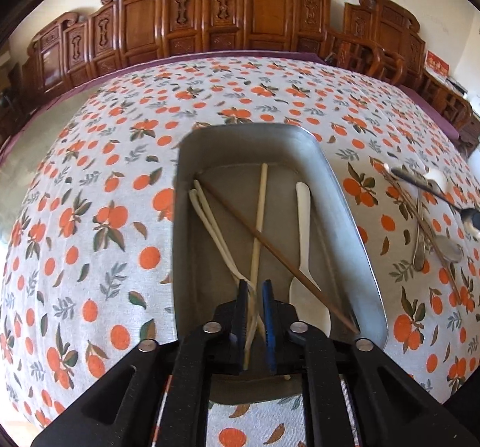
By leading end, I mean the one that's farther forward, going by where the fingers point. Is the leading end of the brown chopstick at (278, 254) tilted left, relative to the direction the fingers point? Yes
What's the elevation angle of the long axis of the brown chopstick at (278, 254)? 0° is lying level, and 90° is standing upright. 4 deg
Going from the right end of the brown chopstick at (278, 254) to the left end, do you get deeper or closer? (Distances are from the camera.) Deeper
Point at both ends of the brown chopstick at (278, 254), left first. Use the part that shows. (196, 175) and (359, 333)
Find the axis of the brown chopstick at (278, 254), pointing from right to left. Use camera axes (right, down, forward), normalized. (-0.64, -0.63, 0.45)
